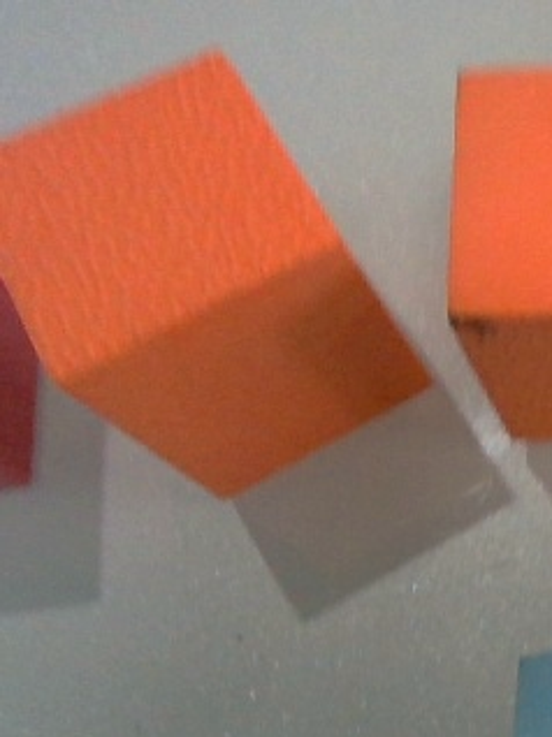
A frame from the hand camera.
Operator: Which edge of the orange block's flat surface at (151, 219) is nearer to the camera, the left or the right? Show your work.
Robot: Normal (right, down, forward): (-0.38, -0.46, -0.80)
Result: Right.
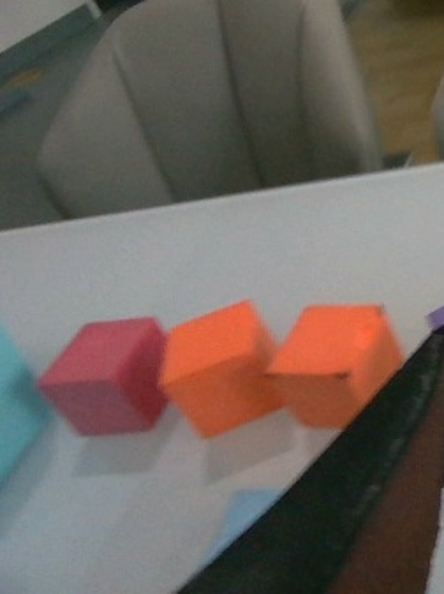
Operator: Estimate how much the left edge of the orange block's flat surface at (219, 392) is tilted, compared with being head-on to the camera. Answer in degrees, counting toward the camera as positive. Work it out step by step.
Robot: Normal (right, down, forward): (0.00, 0.60, -0.80)
Result: 1
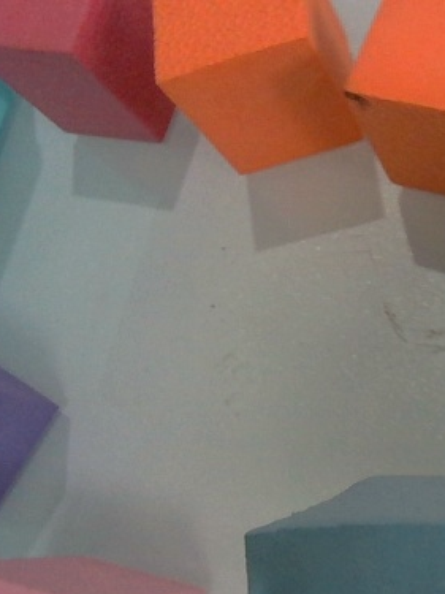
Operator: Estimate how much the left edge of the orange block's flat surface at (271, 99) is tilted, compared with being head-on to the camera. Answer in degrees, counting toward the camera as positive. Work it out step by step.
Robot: Normal (right, down, forward): (0.06, 0.90, -0.44)
Result: 5
